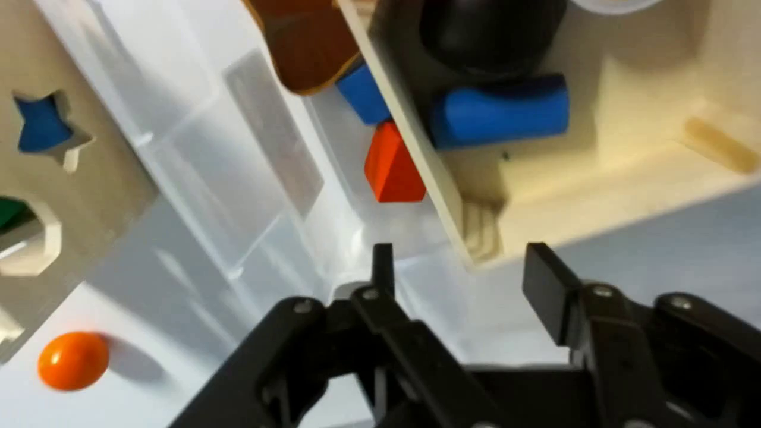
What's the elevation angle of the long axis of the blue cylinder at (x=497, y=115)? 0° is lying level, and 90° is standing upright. 1 degree
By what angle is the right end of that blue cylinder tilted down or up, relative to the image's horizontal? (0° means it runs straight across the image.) 9 degrees up
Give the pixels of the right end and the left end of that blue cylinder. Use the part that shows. (x=569, y=103) and (x=430, y=126)
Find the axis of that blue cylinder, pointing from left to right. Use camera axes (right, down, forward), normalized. [0.98, -0.14, -0.14]
